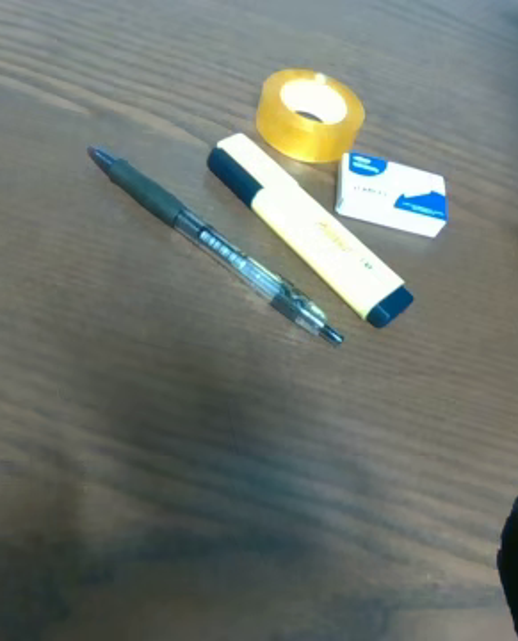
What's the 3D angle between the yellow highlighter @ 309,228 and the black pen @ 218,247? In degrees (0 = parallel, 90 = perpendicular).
10 degrees
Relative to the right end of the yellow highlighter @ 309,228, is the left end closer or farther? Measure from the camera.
farther
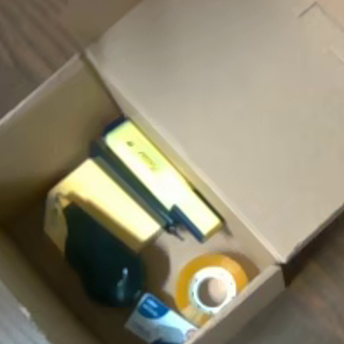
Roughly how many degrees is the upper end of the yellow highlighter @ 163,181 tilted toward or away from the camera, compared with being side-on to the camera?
away from the camera by 20 degrees
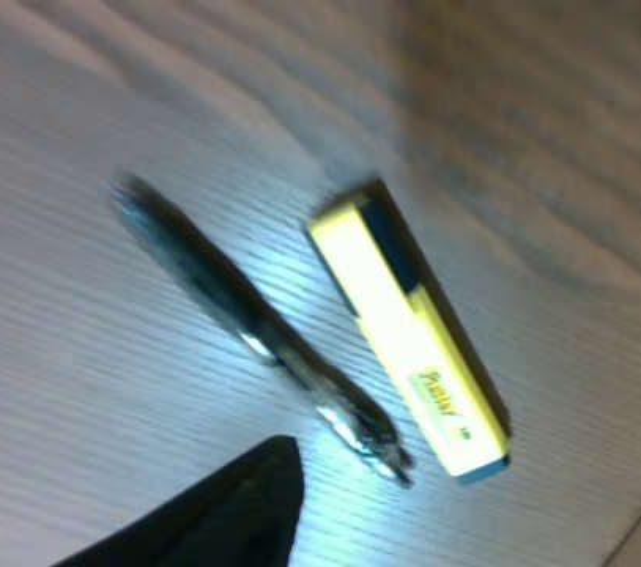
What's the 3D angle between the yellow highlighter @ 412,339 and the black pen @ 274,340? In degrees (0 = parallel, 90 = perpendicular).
12 degrees
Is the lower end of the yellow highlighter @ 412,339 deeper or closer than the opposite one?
deeper
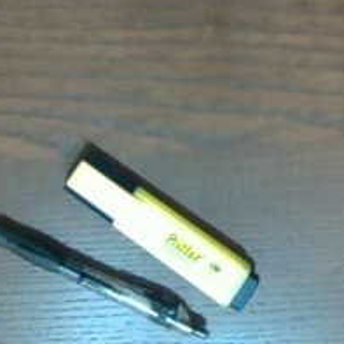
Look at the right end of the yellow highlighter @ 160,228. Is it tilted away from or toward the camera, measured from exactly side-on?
away from the camera
